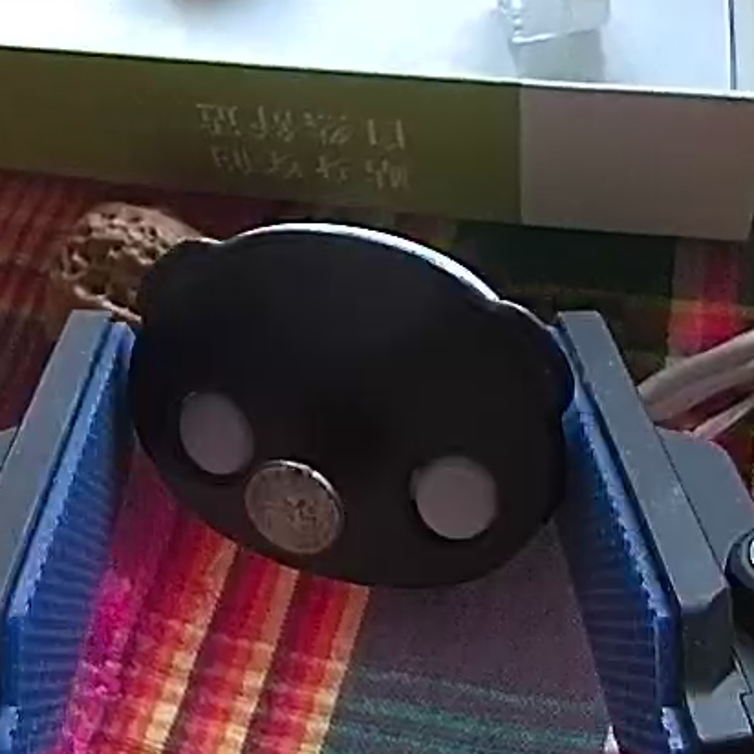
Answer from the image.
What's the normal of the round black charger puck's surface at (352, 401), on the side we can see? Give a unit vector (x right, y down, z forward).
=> x=-0.28, y=0.40, z=-0.87
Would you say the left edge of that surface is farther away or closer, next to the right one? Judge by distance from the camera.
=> Farther away.
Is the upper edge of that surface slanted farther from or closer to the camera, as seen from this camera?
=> Closer to the camera.
